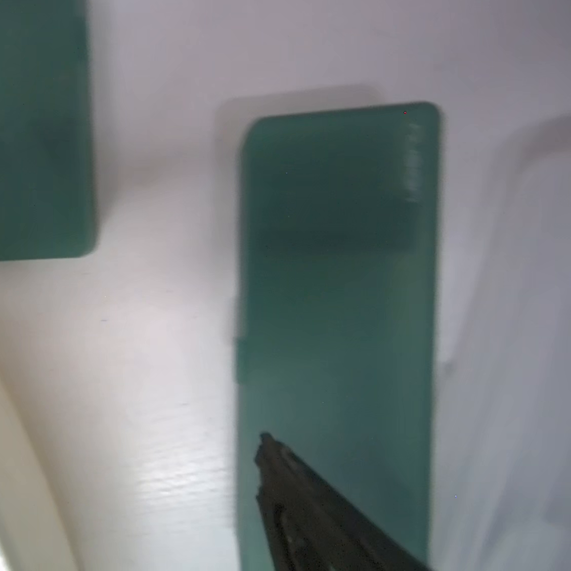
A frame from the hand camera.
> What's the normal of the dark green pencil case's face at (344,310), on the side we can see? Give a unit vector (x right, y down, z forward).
(0.30, 0.09, -0.95)
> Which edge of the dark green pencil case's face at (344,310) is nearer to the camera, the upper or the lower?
Upper.
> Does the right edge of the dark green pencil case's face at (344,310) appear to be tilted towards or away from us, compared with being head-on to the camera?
Away.
